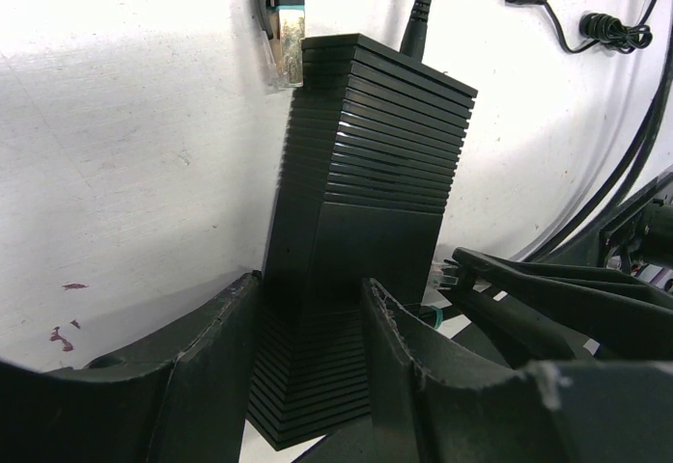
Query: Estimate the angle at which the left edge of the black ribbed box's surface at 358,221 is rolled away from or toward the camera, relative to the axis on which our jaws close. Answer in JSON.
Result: {"direction": "toward", "degrees": 35}
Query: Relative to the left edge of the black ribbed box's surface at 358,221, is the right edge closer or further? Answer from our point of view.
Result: further
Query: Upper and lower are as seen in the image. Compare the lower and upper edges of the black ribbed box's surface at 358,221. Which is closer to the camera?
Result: the upper edge
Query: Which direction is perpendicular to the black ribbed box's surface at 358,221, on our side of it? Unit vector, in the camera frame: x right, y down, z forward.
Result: x=0.59, y=0.24, z=-0.77
